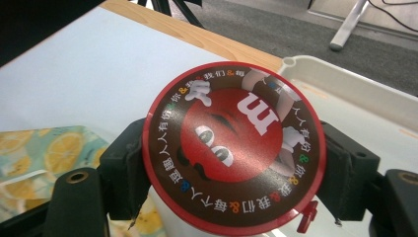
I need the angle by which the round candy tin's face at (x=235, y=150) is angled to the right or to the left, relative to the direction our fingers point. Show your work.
Normal (right, down, forward): (0.01, -0.41, -0.91)
Fingers: (-0.01, -0.31, 0.95)
Result: 0°.
